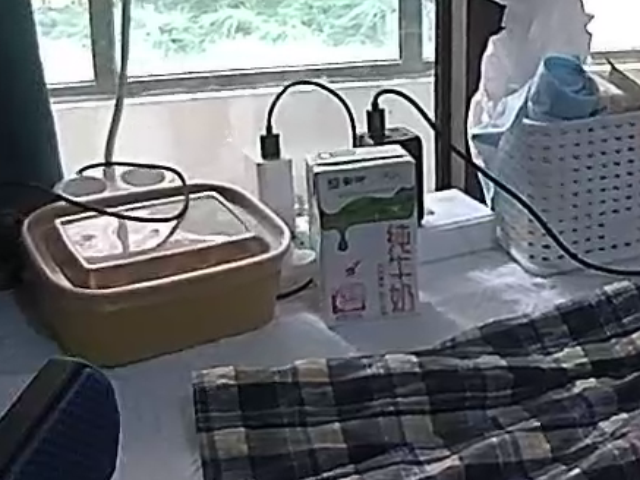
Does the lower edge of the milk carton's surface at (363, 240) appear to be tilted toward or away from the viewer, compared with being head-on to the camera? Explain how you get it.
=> Normal (right, down, forward): (0.16, 0.33, -0.93)
Result: away
